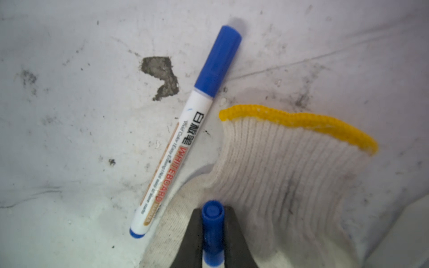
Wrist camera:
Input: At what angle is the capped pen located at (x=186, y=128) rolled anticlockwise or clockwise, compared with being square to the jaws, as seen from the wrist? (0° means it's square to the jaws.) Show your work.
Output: Ends: upper (x=233, y=28); lower (x=135, y=238)
Axis, lower to upper (right, down, forward): (0.47, -0.86, -0.19)
Fingers: (-0.03, -0.47, 0.88)
Result: 28 degrees clockwise
